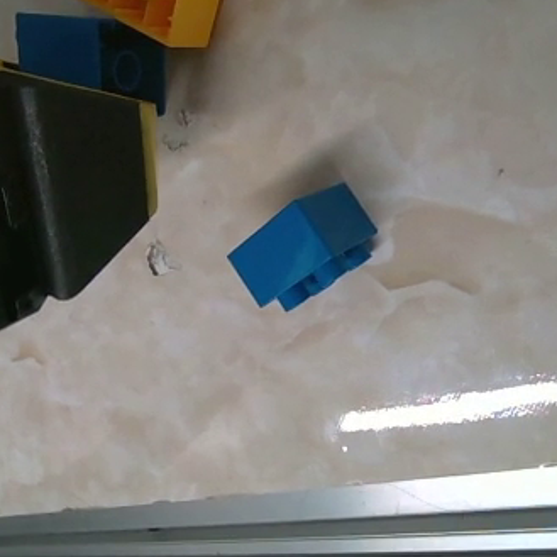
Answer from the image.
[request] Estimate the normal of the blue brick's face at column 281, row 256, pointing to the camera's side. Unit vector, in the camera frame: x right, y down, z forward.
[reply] [-0.54, 0.27, -0.80]
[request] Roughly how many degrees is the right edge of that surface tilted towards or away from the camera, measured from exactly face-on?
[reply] 33° towards
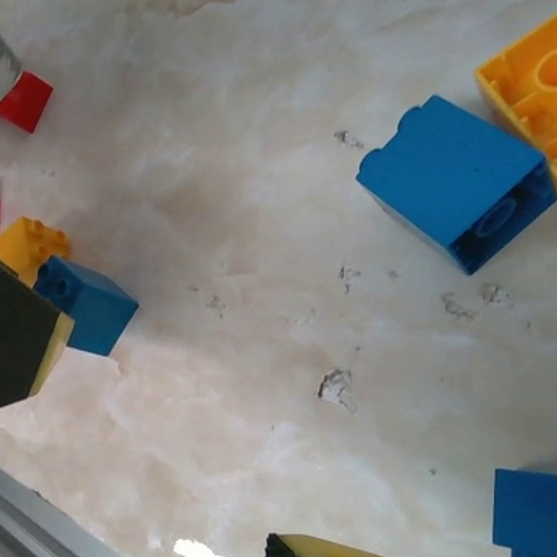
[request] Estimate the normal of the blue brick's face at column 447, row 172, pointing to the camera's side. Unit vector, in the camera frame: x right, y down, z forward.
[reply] [-0.45, -0.26, -0.86]
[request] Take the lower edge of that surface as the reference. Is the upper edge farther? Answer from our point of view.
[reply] yes
